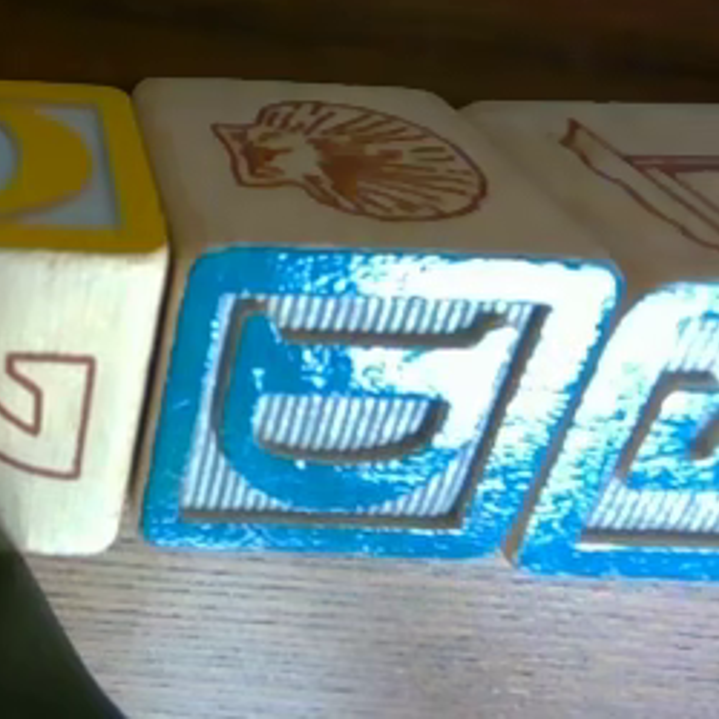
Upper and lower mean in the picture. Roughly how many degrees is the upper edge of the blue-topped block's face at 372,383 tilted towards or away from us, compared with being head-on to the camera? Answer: towards by 40 degrees
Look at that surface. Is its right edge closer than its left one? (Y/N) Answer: N
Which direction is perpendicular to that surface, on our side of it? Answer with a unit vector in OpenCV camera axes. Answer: x=0.32, y=0.59, z=-0.74
